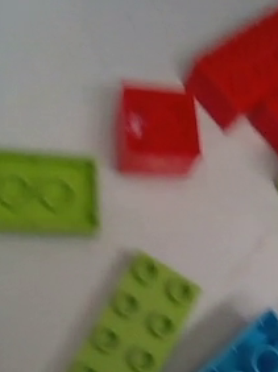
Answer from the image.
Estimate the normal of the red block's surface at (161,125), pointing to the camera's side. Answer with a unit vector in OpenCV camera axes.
[0.20, -0.37, -0.91]
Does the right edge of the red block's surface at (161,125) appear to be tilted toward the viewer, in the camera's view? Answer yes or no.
no
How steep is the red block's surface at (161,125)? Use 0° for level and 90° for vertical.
4 deg
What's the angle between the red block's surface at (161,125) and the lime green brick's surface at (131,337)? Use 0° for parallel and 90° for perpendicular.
3 deg
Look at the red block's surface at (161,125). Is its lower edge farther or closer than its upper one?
closer
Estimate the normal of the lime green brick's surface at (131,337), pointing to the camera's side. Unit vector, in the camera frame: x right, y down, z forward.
[0.22, -0.41, -0.88]
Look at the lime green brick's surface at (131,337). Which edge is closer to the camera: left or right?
left
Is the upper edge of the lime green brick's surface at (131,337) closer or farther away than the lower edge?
farther away
